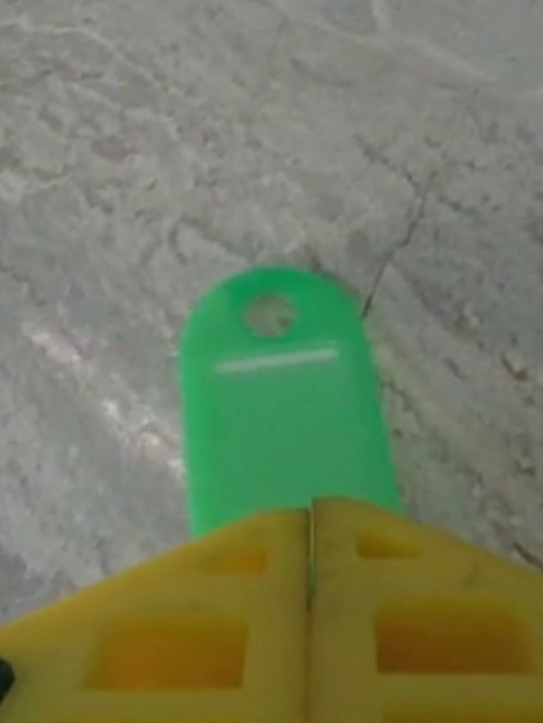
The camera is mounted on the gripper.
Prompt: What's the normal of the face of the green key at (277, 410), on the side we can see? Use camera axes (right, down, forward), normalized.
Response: (-0.19, -0.20, -0.96)

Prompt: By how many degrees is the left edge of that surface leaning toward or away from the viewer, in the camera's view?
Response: 11° away from the viewer.

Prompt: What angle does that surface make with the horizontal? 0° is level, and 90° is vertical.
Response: 20°.

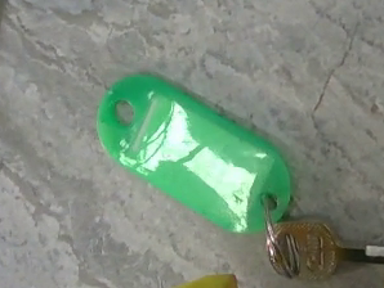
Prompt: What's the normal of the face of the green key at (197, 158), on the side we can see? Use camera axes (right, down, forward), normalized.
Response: (-0.44, 0.15, -0.88)

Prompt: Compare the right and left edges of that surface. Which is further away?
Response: The left edge.

